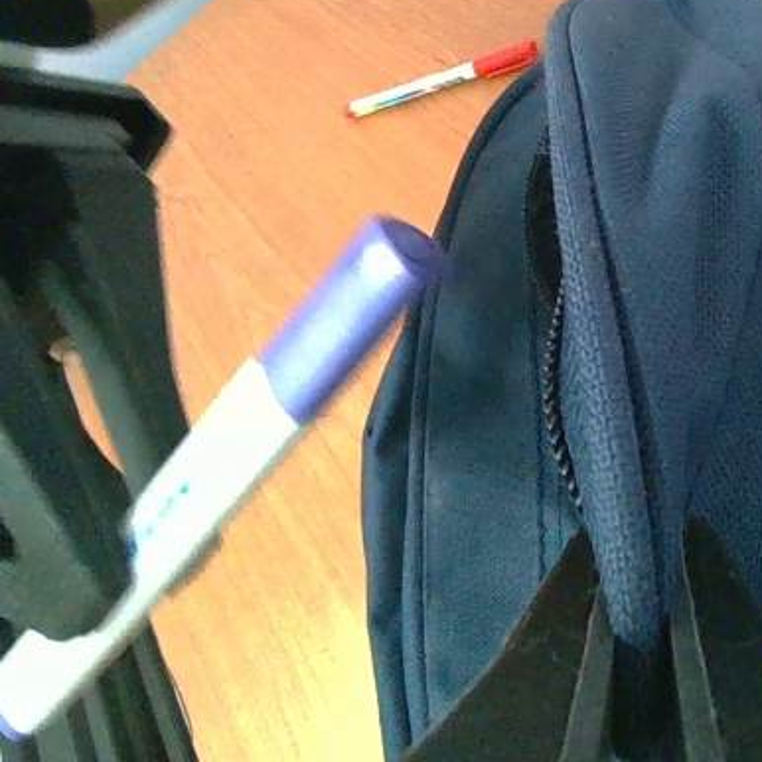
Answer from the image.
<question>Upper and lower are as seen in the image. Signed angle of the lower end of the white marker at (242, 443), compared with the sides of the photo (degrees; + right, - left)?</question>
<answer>-38</answer>
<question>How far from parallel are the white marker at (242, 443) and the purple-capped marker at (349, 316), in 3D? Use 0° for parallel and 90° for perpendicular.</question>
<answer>3 degrees</answer>
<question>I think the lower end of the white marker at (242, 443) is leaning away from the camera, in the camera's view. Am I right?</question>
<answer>Yes</answer>
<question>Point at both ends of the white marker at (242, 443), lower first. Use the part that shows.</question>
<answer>(12, 739) and (410, 224)</answer>
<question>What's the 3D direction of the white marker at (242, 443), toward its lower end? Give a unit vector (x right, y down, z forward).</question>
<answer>x=-0.52, y=0.67, z=0.53</answer>
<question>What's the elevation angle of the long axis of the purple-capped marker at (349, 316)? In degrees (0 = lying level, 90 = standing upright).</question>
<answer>19 degrees</answer>
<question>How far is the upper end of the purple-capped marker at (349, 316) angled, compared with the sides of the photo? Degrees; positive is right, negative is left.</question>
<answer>38</answer>
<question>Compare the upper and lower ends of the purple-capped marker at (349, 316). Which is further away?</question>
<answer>The lower end</answer>
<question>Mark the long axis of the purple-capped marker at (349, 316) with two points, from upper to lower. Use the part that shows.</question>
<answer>(416, 229) and (277, 408)</answer>
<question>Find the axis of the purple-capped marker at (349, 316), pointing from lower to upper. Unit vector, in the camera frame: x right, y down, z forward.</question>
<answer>x=0.51, y=-0.64, z=-0.57</answer>
